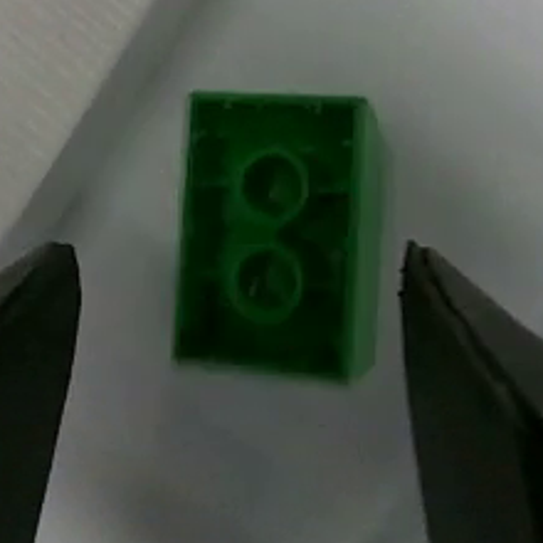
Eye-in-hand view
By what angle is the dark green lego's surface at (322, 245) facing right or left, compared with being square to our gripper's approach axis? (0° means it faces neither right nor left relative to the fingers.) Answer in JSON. {"direction": "left", "degrees": 7}
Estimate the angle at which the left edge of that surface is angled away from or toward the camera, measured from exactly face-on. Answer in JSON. {"direction": "away", "degrees": 2}
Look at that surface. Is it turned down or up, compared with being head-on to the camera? down
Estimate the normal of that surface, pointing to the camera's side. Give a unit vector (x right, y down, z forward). (-0.09, 0.24, -0.97)
